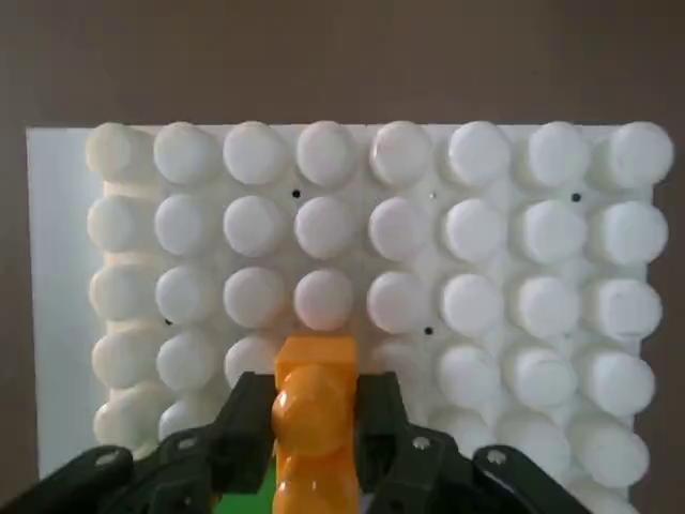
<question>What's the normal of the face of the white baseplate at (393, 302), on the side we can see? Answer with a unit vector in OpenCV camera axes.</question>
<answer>x=-0.10, y=0.07, z=-0.99</answer>
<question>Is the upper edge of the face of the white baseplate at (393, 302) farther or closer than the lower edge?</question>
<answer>closer</answer>
